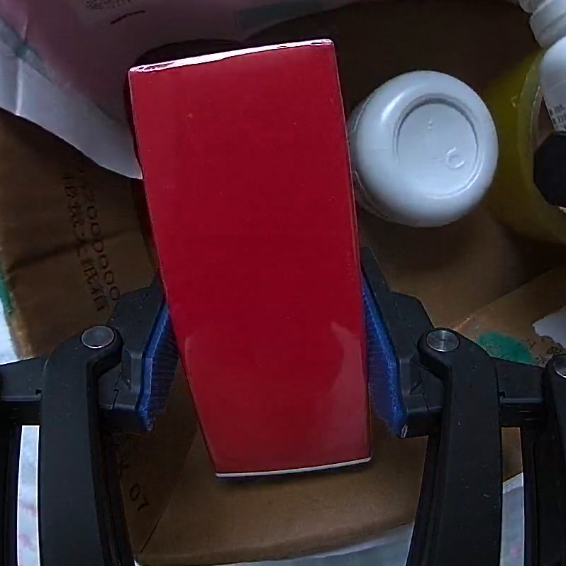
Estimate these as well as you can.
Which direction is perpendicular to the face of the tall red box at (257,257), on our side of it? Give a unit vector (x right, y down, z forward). [0.05, 0.37, -0.93]
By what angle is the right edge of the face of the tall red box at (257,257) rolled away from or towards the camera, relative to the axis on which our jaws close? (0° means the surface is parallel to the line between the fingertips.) Away by 1°.
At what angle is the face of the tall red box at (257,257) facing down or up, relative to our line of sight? Down by 19°.
